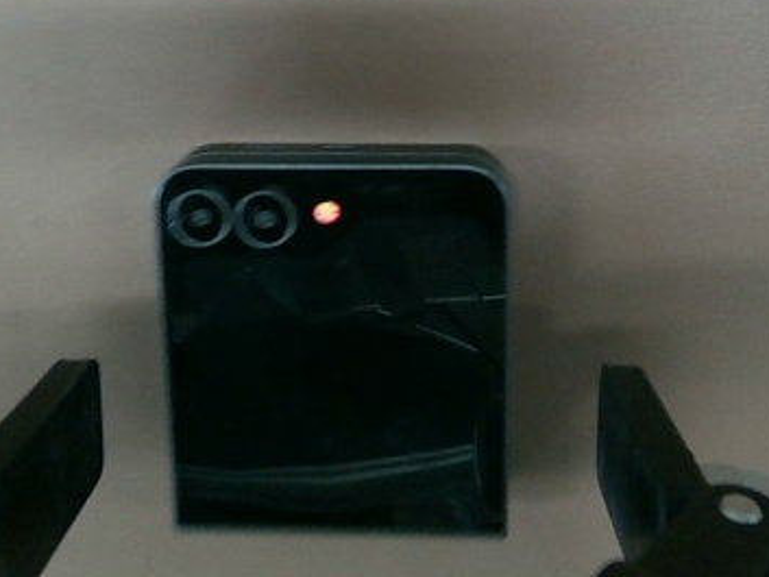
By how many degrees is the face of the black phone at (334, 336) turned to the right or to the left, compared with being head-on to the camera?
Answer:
7 degrees left
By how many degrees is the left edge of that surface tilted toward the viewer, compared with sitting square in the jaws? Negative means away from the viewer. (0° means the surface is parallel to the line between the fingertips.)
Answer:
-2
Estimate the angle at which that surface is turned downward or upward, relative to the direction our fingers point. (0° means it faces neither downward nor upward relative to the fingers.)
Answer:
5 degrees down
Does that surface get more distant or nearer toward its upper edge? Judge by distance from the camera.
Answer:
Nearer
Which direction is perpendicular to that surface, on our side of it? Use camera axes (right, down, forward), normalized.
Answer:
(-0.05, 0.42, -0.91)
